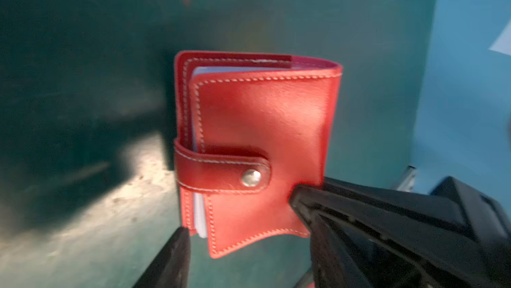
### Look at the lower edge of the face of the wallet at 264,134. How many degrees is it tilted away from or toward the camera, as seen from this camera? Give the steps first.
Normal (right, down, forward): x=0.27, y=0.52, z=-0.81
Result: away from the camera by 30°

